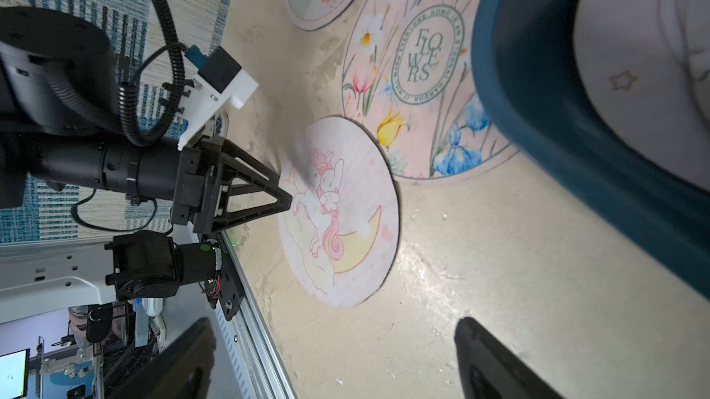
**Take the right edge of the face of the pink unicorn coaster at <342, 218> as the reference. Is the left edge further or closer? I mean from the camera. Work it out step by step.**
Normal (right, down, forward): [-0.66, 0.01, -0.75]
Result: Further.

